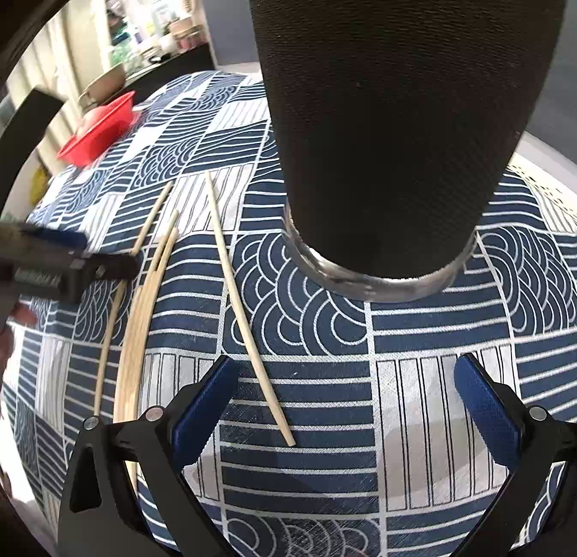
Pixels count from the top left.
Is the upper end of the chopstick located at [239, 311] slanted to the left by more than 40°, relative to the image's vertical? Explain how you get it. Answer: Ends: upper [207, 170]; lower [292, 445]
Result: no
